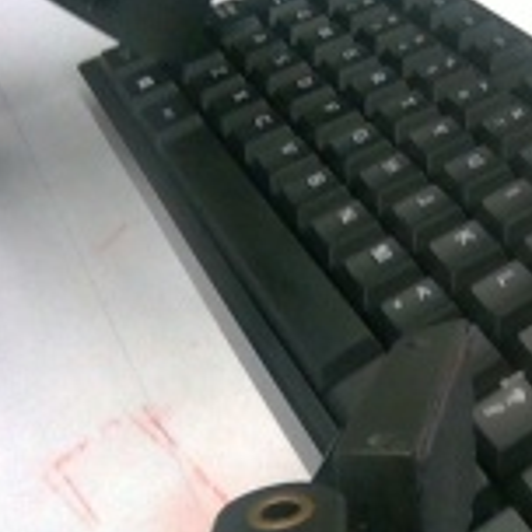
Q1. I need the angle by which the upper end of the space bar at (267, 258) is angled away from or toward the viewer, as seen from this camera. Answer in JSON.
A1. {"direction": "away", "degrees": 53}

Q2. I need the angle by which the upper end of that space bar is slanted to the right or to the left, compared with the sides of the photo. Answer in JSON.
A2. {"direction": "left", "degrees": 36}

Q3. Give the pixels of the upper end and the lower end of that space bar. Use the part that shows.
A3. (177, 133) and (350, 372)

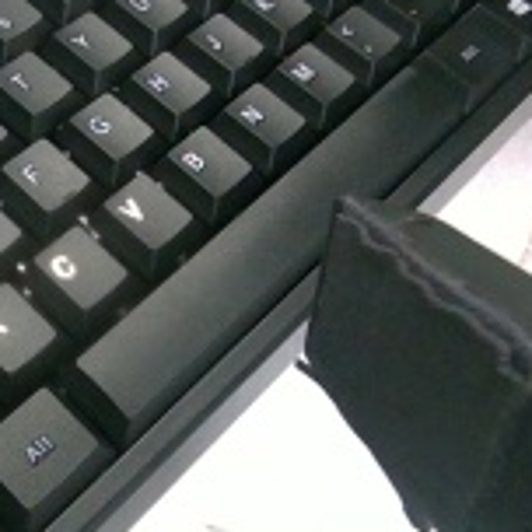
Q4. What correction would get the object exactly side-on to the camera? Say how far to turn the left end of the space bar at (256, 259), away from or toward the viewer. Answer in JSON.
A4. {"turn": "away", "degrees": 41}

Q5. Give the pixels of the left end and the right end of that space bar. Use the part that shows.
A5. (91, 415) and (448, 76)

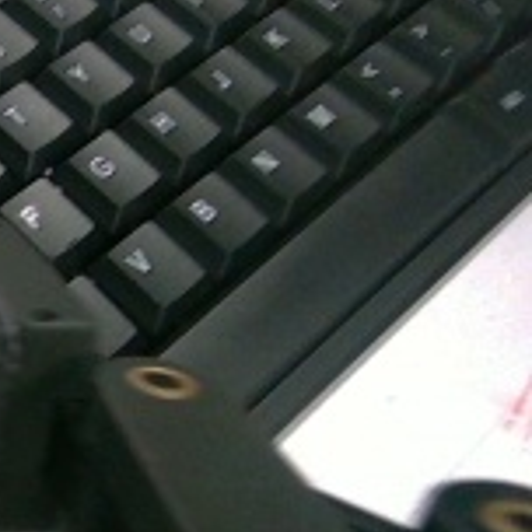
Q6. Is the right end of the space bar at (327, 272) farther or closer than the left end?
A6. farther

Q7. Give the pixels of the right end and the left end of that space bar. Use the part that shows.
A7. (482, 130) and (202, 389)

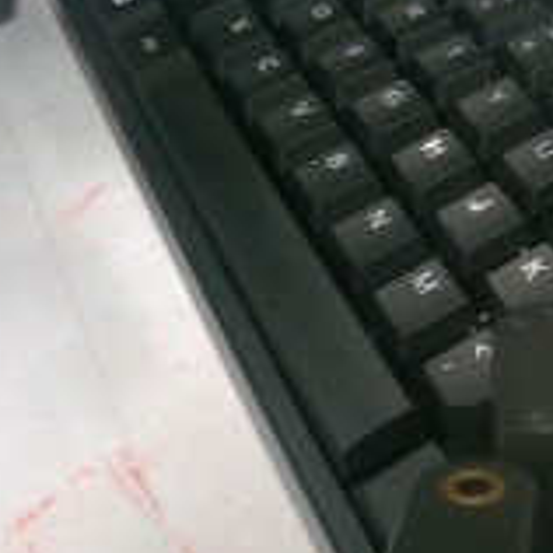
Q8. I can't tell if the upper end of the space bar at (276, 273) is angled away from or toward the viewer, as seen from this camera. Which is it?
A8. away

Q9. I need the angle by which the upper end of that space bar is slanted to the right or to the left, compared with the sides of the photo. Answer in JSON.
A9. {"direction": "left", "degrees": 30}

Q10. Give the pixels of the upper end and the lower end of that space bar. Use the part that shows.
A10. (158, 64) and (384, 462)

